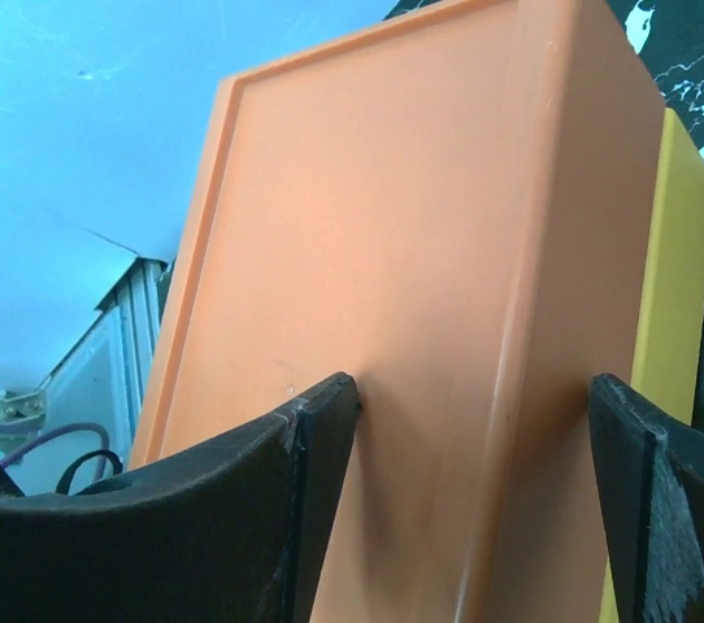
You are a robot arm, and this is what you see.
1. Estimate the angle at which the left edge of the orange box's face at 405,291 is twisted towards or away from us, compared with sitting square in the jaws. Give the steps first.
Normal (right, down, forward): x=-0.72, y=-0.20, z=-0.67
Line between the fingertips: x=0.97, y=-0.01, z=-0.24
Result: Away by 32°
